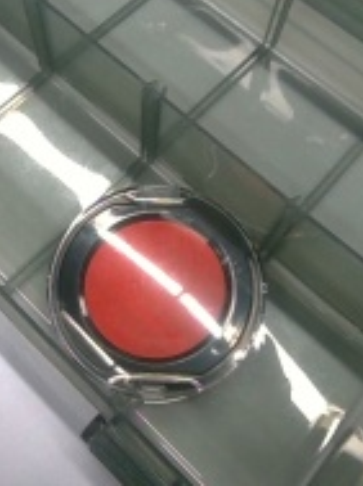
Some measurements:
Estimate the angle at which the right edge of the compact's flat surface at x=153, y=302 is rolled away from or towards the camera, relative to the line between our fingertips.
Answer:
0 deg
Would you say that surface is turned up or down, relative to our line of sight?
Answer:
up
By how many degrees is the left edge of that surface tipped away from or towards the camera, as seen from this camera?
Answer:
towards the camera by 1 deg
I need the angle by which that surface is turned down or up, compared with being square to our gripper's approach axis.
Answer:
up by 42 deg
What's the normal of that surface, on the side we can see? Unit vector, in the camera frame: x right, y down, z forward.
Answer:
x=0.07, y=-0.29, z=-0.95
